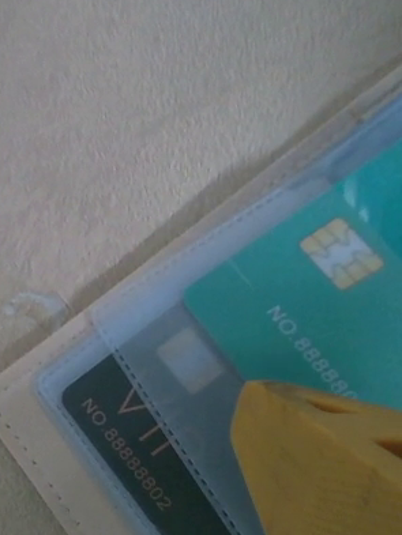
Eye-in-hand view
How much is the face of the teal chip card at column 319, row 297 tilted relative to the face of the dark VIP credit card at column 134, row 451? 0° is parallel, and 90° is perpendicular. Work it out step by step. Normal (right, down, forward): (0.06, -0.06, -1.00)
Other normal: (0.05, -0.07, -1.00)
Result: 1 deg
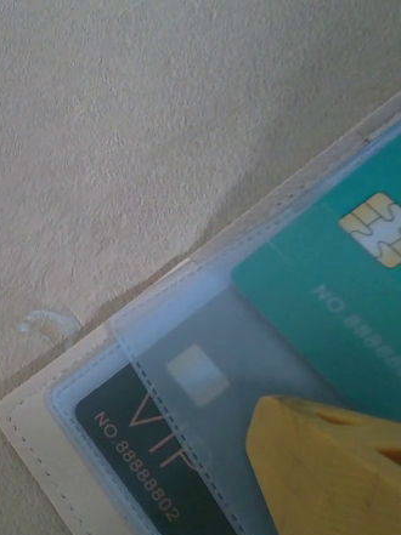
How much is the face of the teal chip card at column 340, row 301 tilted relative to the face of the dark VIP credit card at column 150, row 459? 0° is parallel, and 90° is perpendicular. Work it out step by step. Normal (right, down, forward): (-0.10, 0.03, -0.99)
Other normal: (0.02, -0.09, -1.00)
Result: 10 deg
